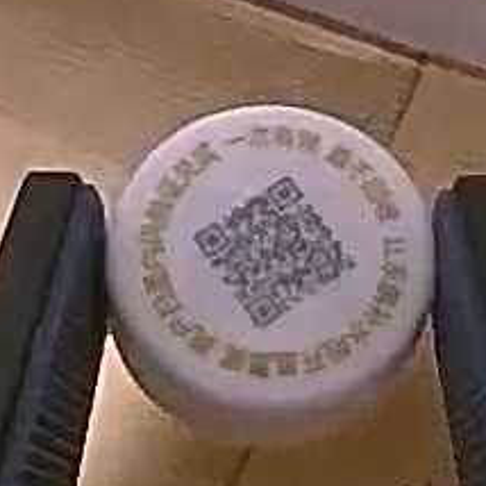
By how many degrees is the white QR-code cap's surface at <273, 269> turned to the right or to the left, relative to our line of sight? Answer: To the left by 5°
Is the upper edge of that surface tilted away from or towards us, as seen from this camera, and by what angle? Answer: Away from us by 16°
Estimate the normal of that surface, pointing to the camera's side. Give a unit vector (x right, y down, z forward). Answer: [-0.10, -0.30, -0.95]
